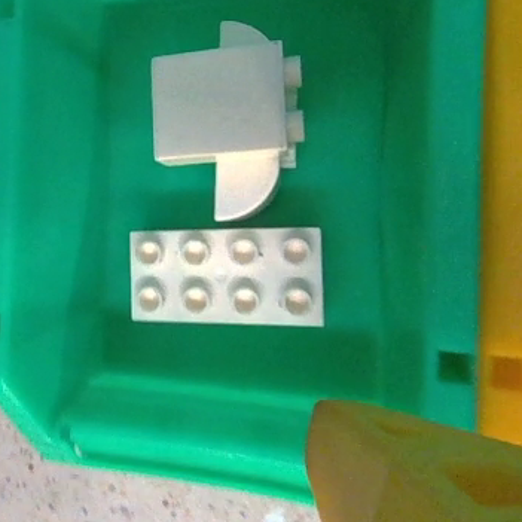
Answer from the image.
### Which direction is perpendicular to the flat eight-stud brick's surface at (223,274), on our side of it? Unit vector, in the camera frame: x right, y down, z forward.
x=-0.09, y=0.05, z=-1.00

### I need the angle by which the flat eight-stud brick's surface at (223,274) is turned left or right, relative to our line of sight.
left by 9°

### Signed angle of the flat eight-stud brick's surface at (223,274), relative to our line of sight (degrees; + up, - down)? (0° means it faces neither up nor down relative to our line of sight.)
-4

